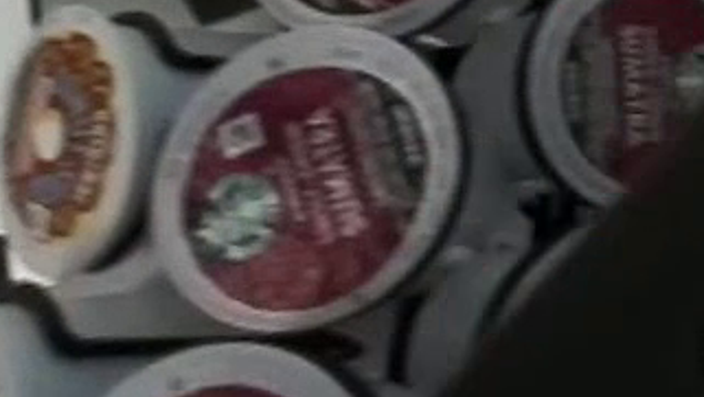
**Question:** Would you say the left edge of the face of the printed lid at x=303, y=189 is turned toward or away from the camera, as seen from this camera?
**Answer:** away from the camera

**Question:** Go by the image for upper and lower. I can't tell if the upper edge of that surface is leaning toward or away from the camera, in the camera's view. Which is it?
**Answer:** away from the camera

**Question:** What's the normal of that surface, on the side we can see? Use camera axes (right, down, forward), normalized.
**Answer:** [-0.28, -0.14, -0.95]

